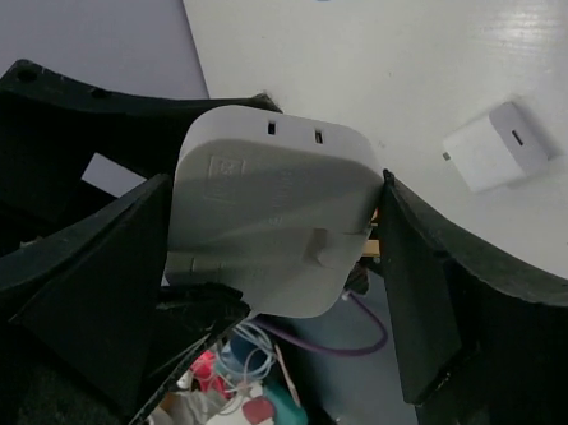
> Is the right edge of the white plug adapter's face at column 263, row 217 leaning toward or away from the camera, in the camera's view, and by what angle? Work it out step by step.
Normal (right, down, forward): [0.06, 0.60, -0.80]
Result: 2 degrees away
